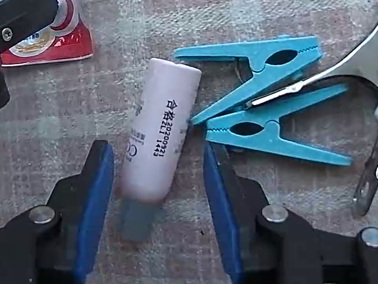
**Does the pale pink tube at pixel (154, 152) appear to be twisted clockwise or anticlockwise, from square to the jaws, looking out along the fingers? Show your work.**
Ends: upper (177, 63); lower (129, 240)
Axis, lower to upper (right, down, forward): (0.26, -0.93, -0.25)
Fingers: (-0.09, -0.48, 0.88)
Result: clockwise

